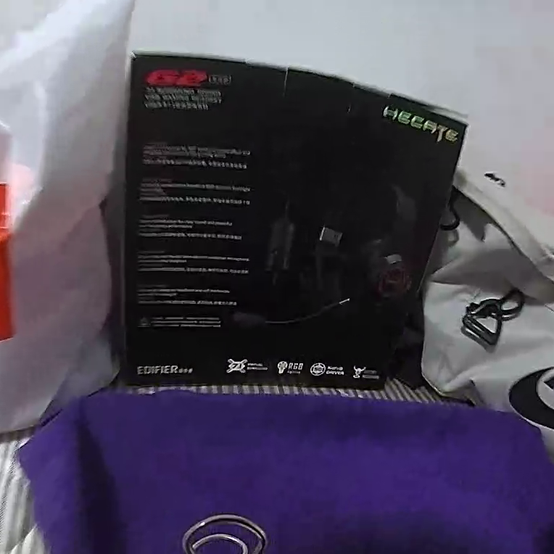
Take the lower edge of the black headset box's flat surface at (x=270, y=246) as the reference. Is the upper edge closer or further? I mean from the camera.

Closer

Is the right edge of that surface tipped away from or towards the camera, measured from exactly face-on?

Away from the camera

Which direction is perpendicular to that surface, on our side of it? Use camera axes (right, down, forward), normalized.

x=0.23, y=0.37, z=-0.90

